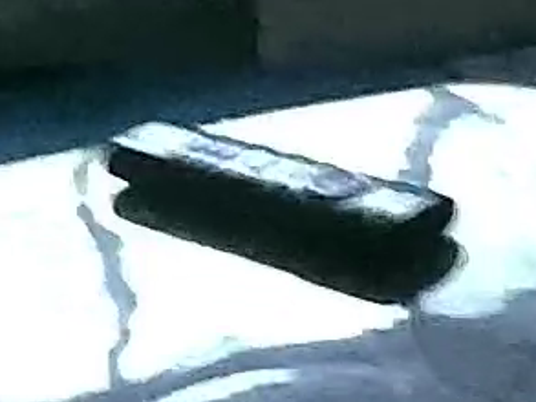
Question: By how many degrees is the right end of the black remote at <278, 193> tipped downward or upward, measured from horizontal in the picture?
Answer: Downward by 14°.

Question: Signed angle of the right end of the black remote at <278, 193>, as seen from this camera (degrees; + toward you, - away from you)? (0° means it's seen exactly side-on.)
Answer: 43

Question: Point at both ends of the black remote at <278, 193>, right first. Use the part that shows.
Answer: <448, 237> and <107, 149>

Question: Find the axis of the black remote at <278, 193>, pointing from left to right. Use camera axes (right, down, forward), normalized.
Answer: (0.71, 0.19, -0.68)

